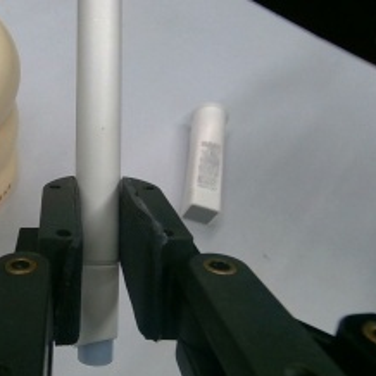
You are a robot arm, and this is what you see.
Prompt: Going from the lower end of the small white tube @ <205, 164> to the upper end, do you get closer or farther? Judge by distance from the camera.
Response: farther

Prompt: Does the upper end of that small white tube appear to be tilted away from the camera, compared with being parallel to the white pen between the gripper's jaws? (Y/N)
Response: Y

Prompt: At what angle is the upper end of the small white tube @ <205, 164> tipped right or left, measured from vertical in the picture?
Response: right by 5°

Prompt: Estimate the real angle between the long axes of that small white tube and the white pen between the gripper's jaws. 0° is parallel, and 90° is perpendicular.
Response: 40°

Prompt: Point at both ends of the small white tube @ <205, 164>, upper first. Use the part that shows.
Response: <211, 102> and <200, 223>

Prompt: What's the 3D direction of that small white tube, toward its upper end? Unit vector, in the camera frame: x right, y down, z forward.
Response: x=0.09, y=-0.80, z=0.59

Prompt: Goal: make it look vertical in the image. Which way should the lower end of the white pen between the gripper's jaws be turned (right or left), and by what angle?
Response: turn it right by 1°

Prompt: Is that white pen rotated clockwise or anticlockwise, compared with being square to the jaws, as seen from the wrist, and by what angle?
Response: 0°

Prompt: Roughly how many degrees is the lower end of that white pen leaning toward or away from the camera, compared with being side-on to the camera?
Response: away by 4°

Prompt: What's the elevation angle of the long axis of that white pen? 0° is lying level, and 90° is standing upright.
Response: 38°

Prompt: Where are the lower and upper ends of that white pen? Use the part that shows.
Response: <97, 365> and <101, 0>

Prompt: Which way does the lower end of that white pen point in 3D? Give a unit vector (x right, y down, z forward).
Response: x=-0.03, y=1.00, z=0.06

